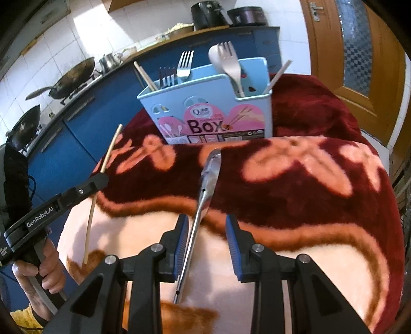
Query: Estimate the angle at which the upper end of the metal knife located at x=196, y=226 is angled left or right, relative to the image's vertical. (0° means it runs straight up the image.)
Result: 15° right
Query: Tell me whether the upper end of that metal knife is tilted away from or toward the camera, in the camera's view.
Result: away from the camera
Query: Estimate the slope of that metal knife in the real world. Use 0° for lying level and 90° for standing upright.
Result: 2°
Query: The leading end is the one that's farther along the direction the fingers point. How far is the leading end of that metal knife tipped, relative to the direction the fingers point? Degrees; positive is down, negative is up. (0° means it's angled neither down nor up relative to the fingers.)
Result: -39
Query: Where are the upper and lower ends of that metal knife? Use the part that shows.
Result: x=217, y=148 and x=174, y=303
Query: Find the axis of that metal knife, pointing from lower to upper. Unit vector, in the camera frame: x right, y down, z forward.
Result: [0.23, -0.74, 0.63]
